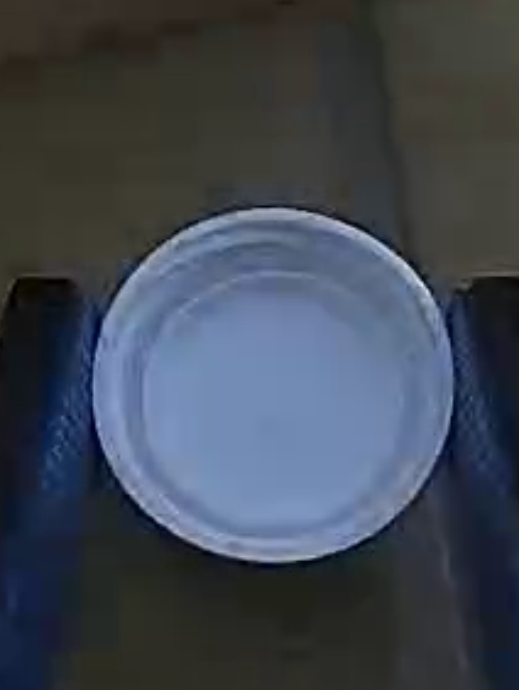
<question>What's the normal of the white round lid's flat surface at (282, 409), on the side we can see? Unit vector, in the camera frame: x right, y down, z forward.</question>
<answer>x=-0.01, y=-0.24, z=-0.97</answer>
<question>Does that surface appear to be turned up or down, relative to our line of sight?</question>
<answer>up</answer>
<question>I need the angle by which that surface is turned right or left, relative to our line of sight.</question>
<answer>0 degrees</answer>
